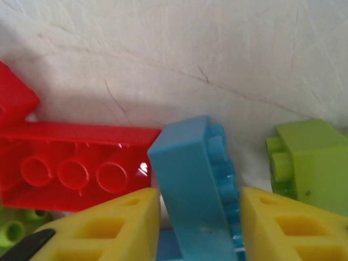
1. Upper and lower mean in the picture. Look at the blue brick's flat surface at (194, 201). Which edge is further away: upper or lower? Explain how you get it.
Normal (right, down, forward): [-0.16, 0.30, -0.94]
Result: the lower edge
